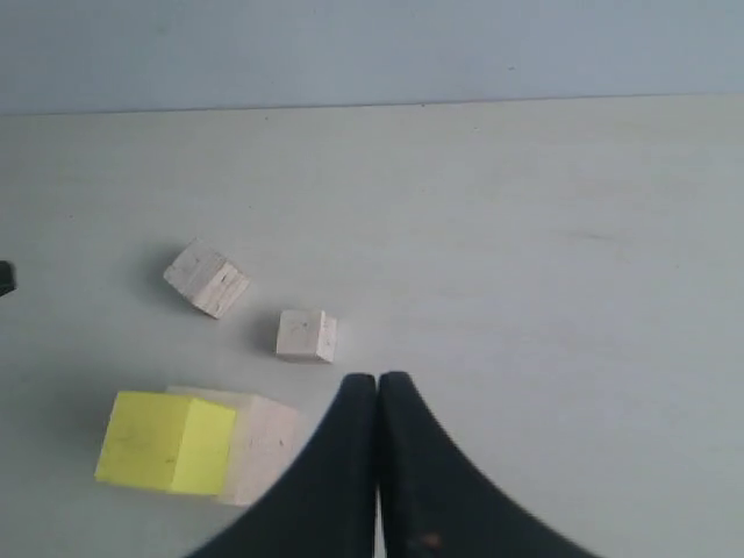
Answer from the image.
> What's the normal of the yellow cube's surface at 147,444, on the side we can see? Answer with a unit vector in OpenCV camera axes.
[-0.28, -0.35, -0.89]
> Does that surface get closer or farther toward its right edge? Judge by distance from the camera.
Closer.
